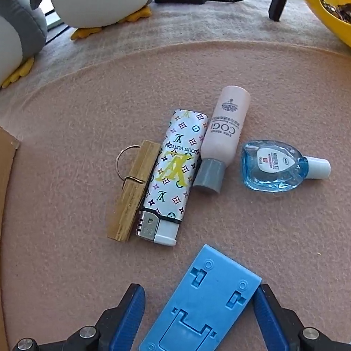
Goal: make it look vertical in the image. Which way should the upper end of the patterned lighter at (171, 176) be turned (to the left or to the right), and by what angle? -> Turn it 14° left
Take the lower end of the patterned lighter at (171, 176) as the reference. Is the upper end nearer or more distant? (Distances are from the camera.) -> More distant
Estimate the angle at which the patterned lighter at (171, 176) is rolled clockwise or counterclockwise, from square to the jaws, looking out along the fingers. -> 13° CW
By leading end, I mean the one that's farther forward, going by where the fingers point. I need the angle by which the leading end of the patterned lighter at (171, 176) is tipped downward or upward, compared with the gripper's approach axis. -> 73° up
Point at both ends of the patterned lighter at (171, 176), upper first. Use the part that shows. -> (189, 110) and (156, 242)
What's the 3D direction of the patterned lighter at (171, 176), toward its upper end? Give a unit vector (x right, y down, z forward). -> (0.23, -0.94, 0.25)
